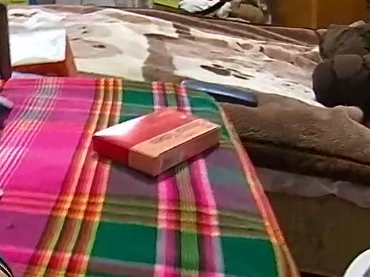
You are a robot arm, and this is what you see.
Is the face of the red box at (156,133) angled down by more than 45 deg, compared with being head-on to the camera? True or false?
false
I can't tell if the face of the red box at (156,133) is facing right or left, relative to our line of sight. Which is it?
right
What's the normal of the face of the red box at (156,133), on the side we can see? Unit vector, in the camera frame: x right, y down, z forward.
x=0.13, y=-0.93, z=-0.36
